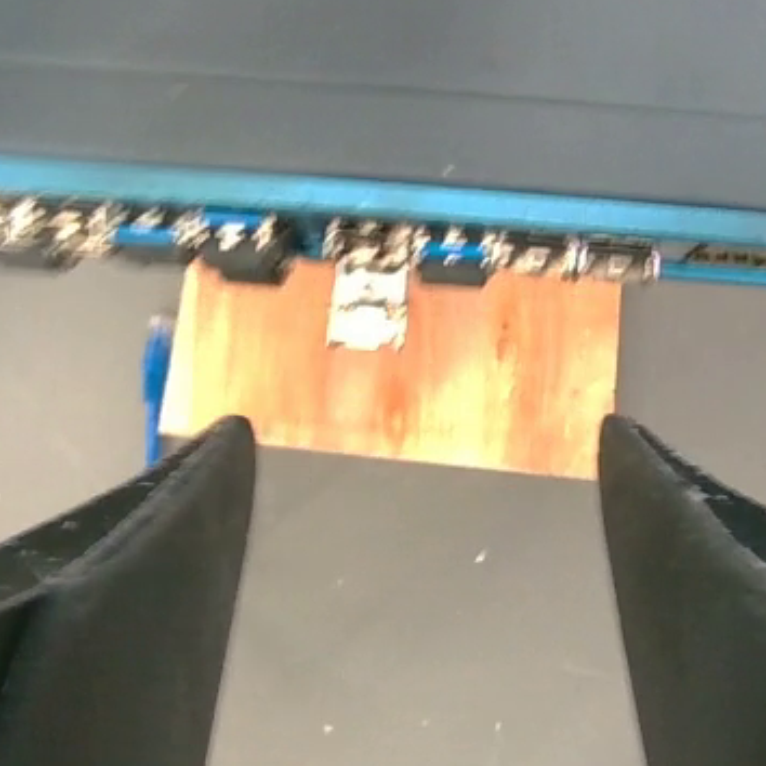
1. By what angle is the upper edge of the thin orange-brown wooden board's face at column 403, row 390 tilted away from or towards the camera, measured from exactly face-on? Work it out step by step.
Normal (right, down, forward): x=-0.02, y=-0.13, z=-0.99
Result: 7 degrees away from the camera
